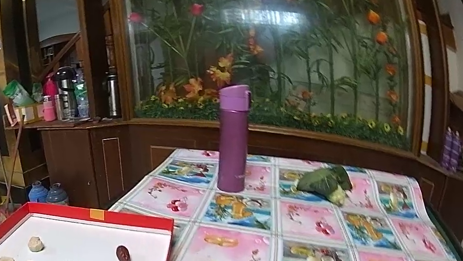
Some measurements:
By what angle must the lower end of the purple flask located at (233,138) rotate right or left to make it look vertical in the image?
0°

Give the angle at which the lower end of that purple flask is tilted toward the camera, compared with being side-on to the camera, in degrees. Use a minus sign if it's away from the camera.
-13

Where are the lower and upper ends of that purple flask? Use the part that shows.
(231,192) and (232,84)

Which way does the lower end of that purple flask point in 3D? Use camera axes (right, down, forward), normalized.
x=-0.02, y=0.98, z=0.19

